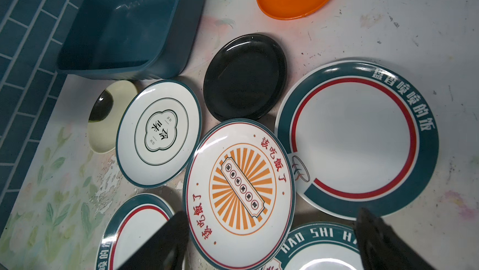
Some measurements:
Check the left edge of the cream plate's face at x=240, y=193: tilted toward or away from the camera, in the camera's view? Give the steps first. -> Normal (right, down, forward): [-0.55, -0.15, -0.82]
Result: Away
